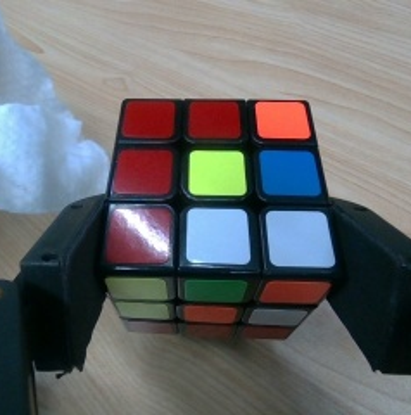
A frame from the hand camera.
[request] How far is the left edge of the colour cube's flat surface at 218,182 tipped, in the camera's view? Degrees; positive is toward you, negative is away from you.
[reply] 4
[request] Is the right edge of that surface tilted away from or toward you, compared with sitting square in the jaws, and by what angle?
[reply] 3 degrees toward
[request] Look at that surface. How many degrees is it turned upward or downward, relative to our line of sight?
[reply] 34 degrees up
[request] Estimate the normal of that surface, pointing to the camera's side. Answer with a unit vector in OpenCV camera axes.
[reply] (0.03, -0.51, -0.86)
